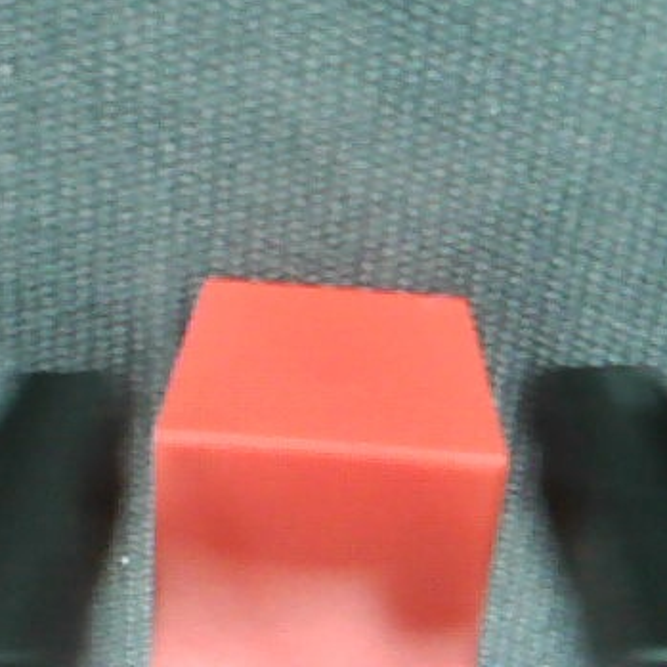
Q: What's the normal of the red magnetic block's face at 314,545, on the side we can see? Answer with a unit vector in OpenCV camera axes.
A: x=-0.02, y=0.47, z=-0.88
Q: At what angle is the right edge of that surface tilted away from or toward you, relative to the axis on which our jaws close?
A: Toward by 3 degrees
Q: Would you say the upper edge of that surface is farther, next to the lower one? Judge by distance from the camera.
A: No
